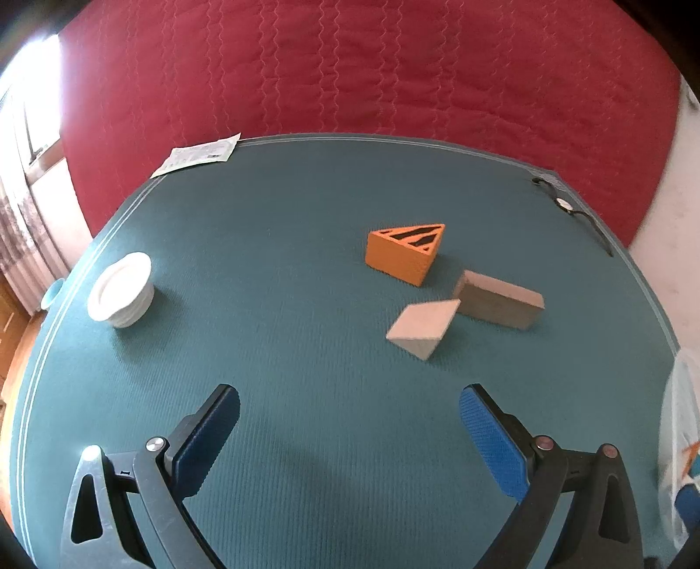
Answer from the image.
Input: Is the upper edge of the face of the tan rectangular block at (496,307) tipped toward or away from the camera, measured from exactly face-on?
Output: toward
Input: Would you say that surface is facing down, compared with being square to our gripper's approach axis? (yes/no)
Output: yes
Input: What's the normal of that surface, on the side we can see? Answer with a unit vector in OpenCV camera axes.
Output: x=-0.29, y=0.70, z=-0.65
